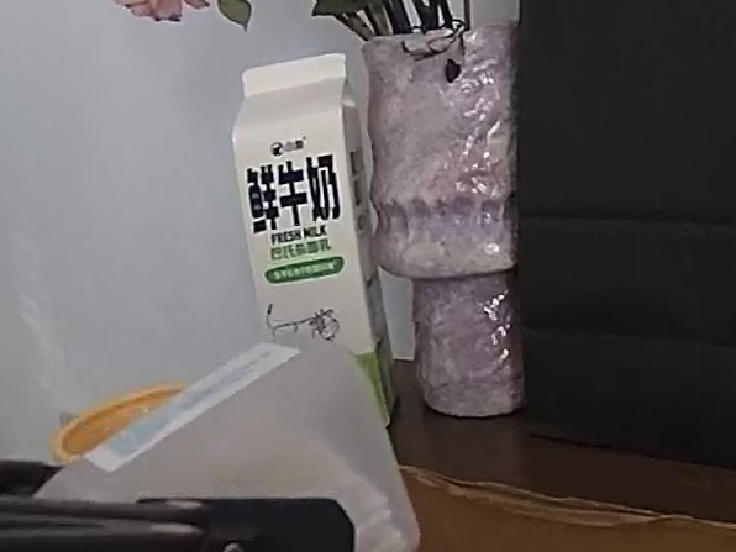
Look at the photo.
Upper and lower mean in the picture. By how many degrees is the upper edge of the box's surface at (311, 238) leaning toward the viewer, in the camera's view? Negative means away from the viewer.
9

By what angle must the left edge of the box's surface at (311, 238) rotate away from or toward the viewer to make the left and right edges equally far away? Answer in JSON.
{"turn": "toward", "degrees": 11}

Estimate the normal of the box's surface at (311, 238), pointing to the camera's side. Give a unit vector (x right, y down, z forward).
x=-0.13, y=0.19, z=-0.97

